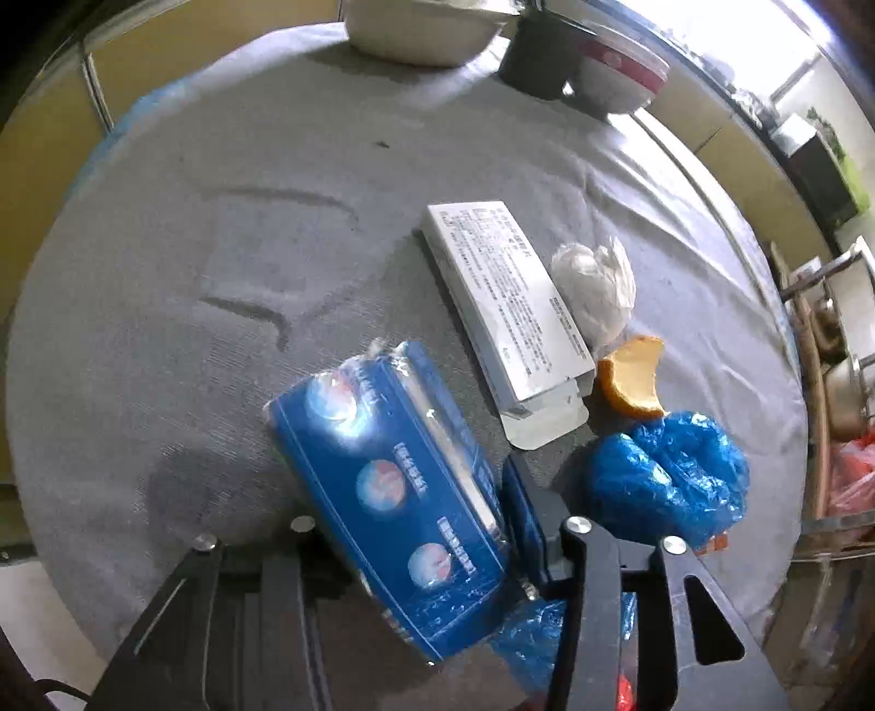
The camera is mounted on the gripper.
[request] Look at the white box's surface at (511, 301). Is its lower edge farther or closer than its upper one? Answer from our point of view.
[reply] Closer.
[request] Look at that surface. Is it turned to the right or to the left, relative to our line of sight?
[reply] Right.
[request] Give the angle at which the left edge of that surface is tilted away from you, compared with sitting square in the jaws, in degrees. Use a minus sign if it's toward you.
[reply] -10
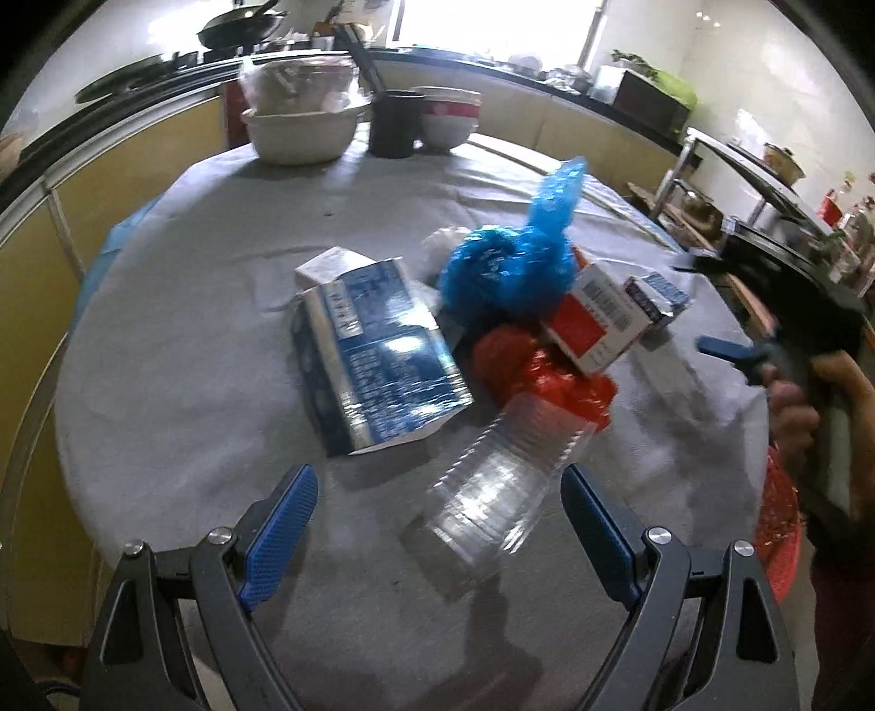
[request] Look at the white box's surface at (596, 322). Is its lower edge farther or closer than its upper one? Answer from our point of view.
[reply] Closer.
